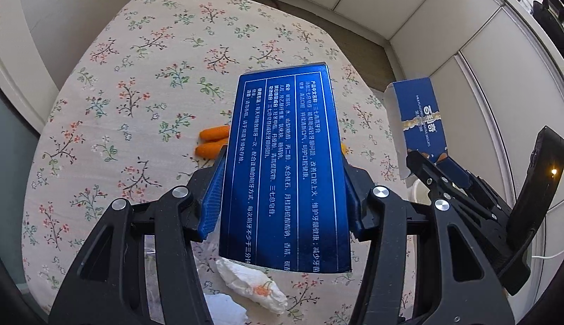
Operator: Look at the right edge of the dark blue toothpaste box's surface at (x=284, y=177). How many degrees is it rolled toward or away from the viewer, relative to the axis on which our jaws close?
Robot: toward by 15 deg
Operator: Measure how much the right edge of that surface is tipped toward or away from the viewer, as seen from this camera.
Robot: toward by 14 deg
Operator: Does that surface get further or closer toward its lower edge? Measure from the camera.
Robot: closer
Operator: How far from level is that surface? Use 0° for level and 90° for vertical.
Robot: 37 deg
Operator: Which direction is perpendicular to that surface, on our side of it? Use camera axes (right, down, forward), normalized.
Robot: (-0.24, -0.33, -0.91)
